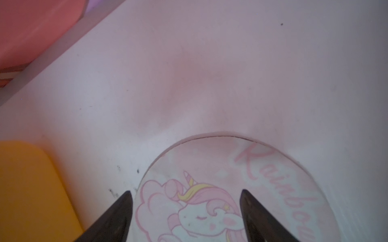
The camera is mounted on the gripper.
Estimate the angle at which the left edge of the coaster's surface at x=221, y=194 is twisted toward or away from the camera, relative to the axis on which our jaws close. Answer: Away from the camera by 11 deg
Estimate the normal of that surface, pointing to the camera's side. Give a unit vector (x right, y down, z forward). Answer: (-0.16, 0.05, -0.99)
